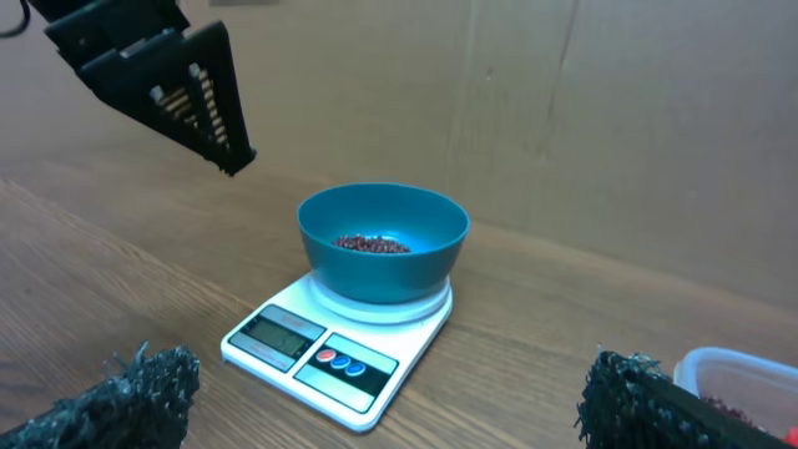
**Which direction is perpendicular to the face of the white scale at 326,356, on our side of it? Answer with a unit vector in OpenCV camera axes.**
[0.02, -0.86, -0.51]

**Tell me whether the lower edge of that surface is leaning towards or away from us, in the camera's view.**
towards

